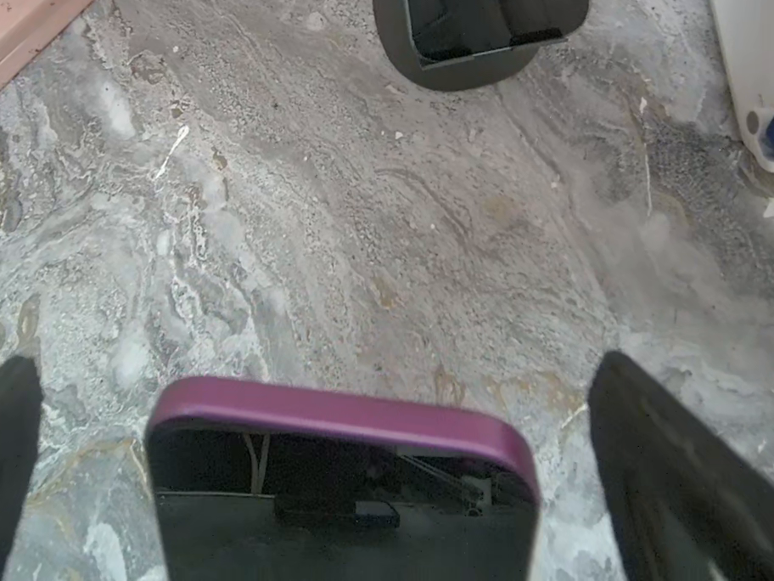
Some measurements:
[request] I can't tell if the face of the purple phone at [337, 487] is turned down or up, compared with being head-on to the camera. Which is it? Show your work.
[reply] Normal (right, down, forward): [-0.06, 0.66, -0.75]
Result: down
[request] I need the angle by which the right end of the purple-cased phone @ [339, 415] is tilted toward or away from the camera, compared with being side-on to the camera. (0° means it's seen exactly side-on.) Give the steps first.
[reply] Ends: right [535, 443]; left [154, 390]
Axis, left to right (right, down, forward): [1.00, 0.07, -0.02]
Result: toward the camera by 5 deg
